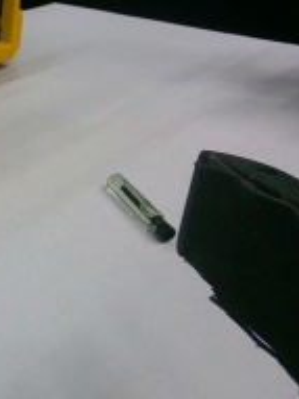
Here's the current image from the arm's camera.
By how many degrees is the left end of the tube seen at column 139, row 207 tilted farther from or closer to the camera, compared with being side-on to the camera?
41 deg farther from the camera.
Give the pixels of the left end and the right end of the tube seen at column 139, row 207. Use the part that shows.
column 109, row 178 and column 171, row 238
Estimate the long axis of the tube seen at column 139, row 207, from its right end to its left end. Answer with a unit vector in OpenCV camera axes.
x=-0.53, y=-0.54, z=0.65
